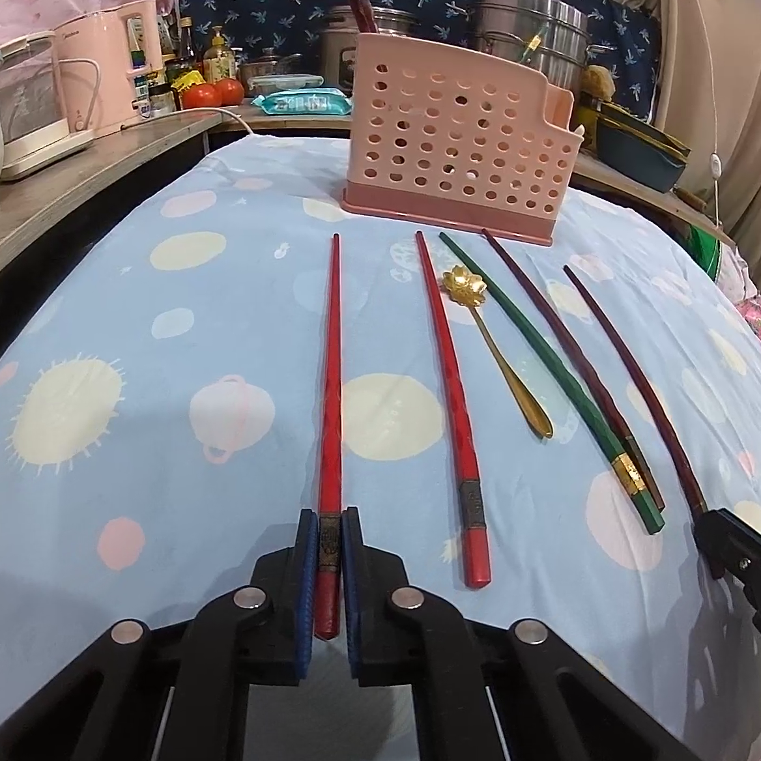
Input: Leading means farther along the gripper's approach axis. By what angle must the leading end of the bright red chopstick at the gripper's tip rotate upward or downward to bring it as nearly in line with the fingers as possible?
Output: Turn it down by 35°
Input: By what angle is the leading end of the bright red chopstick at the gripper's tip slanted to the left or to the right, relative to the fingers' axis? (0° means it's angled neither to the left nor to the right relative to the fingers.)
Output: Right by 2°
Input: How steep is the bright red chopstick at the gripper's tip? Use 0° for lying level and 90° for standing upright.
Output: 2°
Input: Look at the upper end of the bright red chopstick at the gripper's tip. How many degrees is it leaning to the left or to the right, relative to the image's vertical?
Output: Right by 1°
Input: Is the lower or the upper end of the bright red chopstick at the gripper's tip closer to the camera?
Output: Lower
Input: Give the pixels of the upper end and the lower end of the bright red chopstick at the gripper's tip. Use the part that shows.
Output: (335,233) and (326,640)
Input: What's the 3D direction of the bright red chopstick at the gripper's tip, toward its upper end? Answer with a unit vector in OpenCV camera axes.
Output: (-0.06, -0.71, 0.70)
